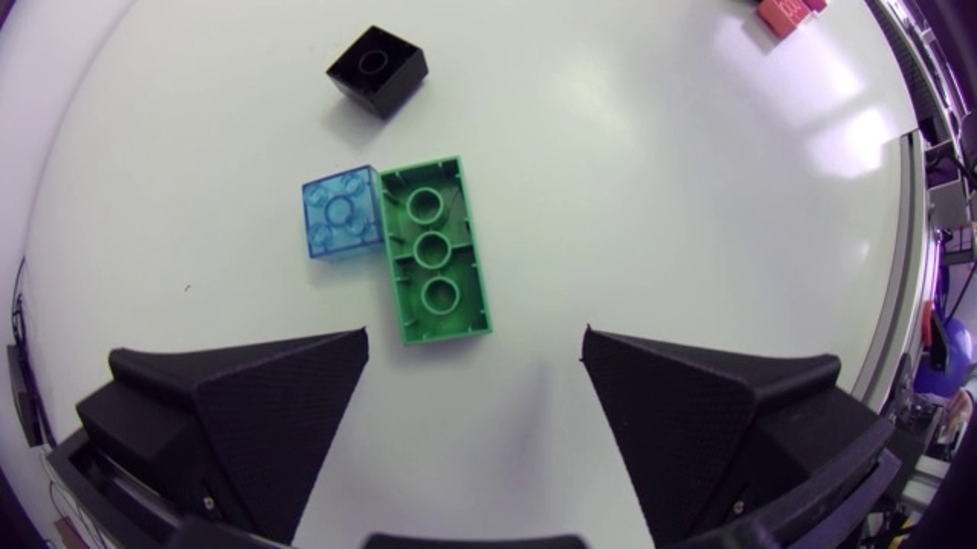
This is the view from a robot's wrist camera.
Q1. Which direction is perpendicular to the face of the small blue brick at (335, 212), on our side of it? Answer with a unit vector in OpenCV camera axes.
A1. [-0.02, -0.02, -1.00]

